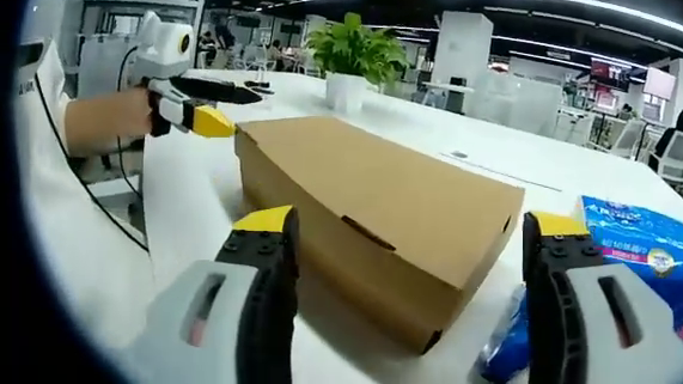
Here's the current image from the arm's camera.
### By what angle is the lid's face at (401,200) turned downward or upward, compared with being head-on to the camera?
up by 60 degrees

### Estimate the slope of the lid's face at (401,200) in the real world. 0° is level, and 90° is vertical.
1 degree

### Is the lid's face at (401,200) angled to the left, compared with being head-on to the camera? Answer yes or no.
no

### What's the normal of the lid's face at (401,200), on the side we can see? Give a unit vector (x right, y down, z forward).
[0.09, -0.86, -0.50]

